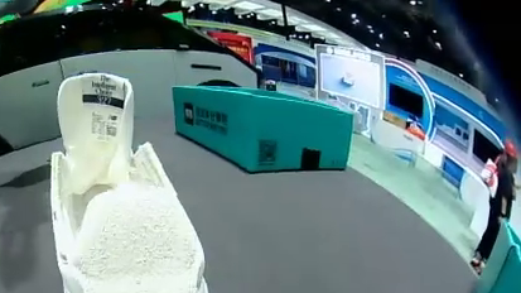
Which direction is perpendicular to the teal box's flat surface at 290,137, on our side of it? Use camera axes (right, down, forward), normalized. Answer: (0.59, 0.26, -0.76)
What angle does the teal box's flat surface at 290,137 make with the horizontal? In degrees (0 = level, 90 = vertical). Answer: 90 degrees
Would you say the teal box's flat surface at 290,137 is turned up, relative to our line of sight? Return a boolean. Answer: False
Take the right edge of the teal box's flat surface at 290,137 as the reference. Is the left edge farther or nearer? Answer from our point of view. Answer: Nearer
